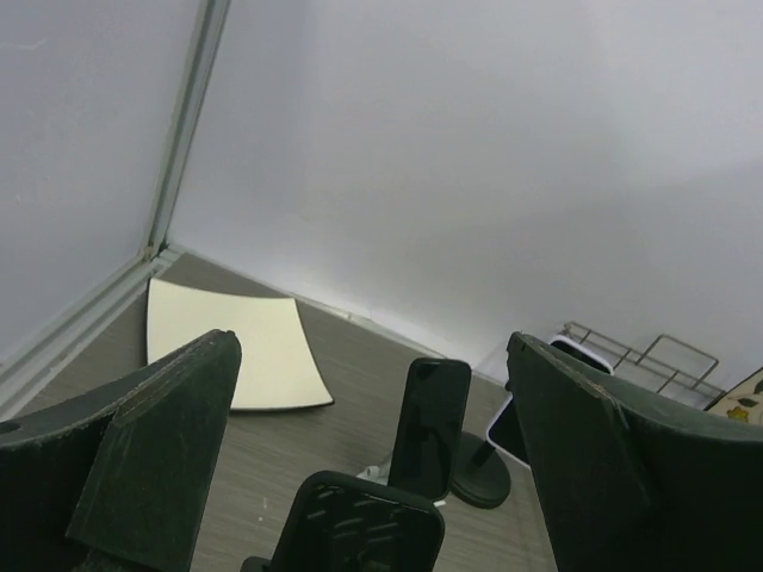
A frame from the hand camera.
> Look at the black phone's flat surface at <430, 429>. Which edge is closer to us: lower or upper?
upper
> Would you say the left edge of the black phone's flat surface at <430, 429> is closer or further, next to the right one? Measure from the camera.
closer
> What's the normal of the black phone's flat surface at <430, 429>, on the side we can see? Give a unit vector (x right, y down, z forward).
x=0.48, y=0.12, z=-0.87
